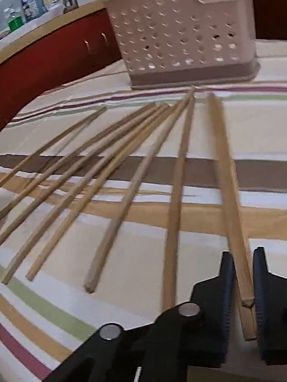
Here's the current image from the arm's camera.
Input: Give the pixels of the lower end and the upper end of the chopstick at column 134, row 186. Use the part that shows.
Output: column 87, row 291 and column 193, row 87
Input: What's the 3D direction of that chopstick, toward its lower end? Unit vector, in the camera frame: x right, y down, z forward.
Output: x=-0.38, y=0.75, z=-0.55
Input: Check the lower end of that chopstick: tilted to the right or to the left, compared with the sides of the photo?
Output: Left.
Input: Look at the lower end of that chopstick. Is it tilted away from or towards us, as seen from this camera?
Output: Towards.
